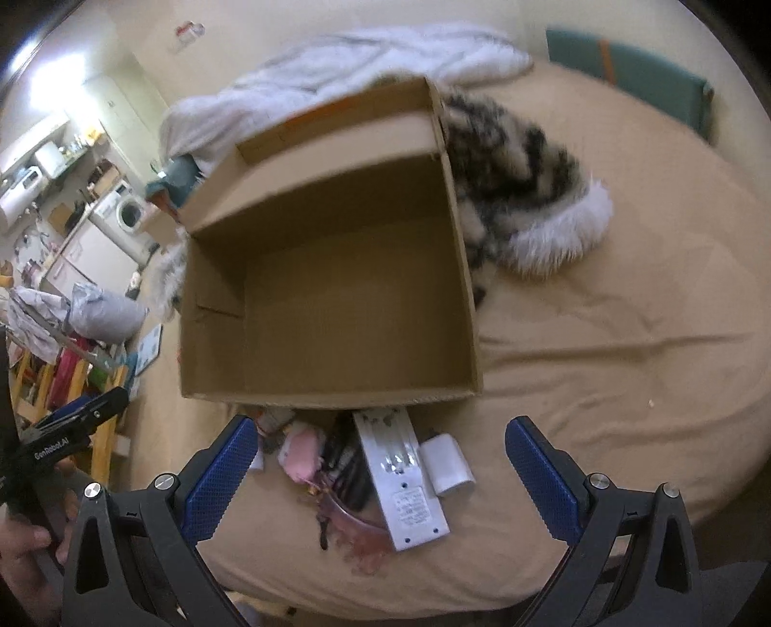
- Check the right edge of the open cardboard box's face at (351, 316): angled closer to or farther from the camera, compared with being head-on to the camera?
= closer
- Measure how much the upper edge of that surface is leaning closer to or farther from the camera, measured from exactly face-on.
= farther by 12 deg
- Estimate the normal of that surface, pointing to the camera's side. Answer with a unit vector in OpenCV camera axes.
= (-0.30, -0.19, -0.94)
